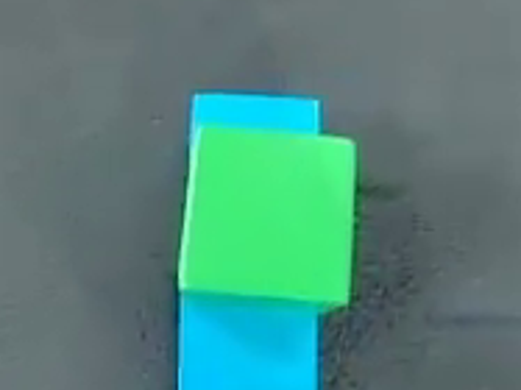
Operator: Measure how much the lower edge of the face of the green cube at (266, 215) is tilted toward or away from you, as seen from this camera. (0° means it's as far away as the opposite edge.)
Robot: 12 deg toward
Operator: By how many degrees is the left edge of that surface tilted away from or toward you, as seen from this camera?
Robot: 4 deg toward
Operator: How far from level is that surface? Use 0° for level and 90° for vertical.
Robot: 2 deg
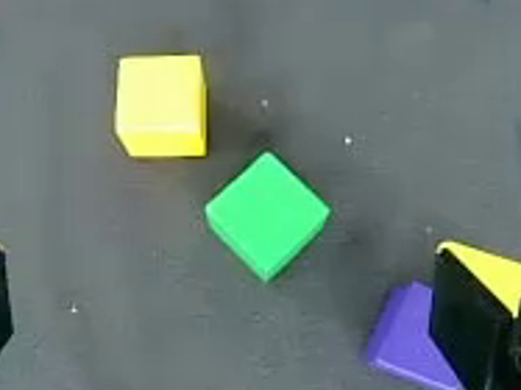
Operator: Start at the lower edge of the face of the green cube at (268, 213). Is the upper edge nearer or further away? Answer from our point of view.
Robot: further away
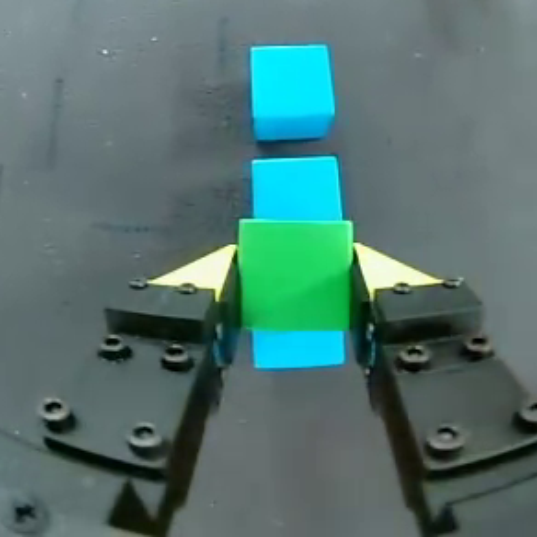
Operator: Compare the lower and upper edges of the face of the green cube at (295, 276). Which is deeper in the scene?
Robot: lower
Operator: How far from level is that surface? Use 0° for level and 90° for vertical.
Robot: 8 deg
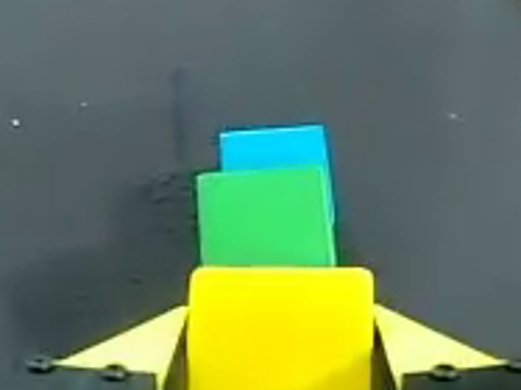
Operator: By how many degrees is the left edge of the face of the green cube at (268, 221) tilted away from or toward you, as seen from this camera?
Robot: 1 deg toward
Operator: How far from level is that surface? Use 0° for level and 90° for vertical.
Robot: 0 deg
